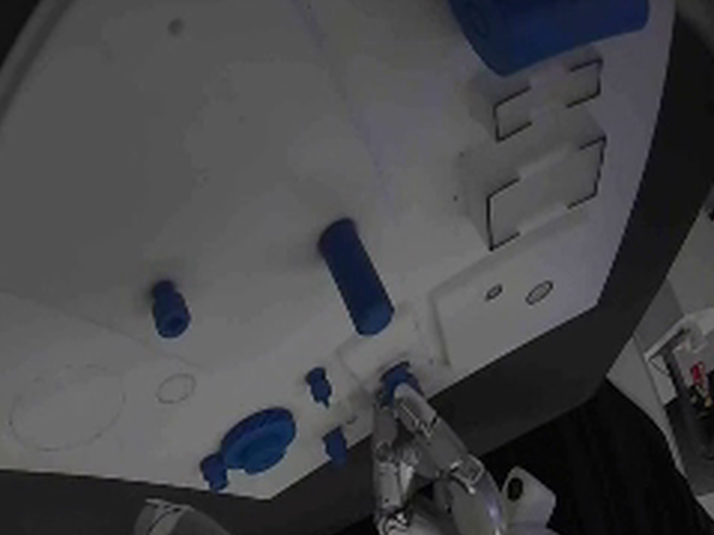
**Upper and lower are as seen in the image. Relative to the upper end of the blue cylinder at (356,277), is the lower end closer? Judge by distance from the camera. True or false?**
True

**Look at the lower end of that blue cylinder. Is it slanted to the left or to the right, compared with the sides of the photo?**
Right

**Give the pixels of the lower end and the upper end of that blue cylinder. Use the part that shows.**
(379,330) and (330,225)

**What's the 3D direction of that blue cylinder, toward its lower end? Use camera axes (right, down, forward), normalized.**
(0.42, 0.74, -0.52)

